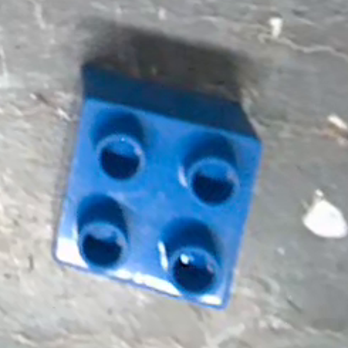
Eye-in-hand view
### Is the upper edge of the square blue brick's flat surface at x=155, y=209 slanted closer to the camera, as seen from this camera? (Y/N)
Y

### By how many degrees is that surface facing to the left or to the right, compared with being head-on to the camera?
to the right by 6 degrees

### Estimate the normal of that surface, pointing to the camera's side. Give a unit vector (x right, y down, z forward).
x=0.12, y=0.35, z=-0.93

